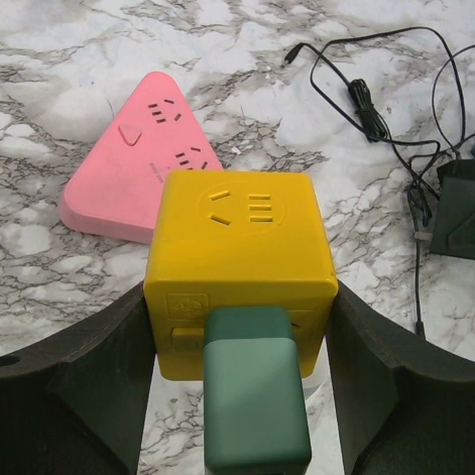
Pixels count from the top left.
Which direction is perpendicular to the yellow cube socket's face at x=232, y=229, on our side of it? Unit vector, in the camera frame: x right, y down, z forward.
(0.03, -0.72, -0.69)
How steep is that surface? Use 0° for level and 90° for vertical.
37°
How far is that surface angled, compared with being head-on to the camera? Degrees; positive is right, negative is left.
1
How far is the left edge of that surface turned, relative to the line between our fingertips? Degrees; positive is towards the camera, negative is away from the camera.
4
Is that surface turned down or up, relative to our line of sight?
Up
